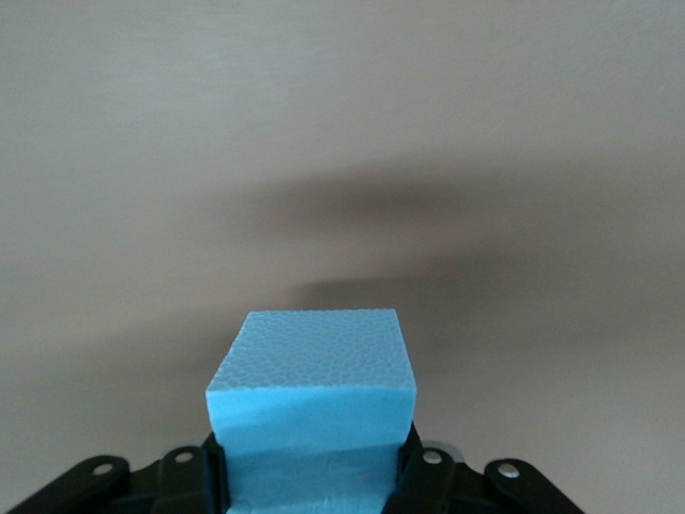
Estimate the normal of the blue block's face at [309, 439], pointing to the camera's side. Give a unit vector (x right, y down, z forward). x=0.04, y=0.30, z=-0.95
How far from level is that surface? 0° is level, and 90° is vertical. 2 degrees.
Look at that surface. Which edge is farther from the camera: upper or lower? The lower edge.
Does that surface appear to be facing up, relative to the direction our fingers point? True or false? False.
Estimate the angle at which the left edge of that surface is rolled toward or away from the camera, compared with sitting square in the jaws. Toward the camera by 3 degrees.
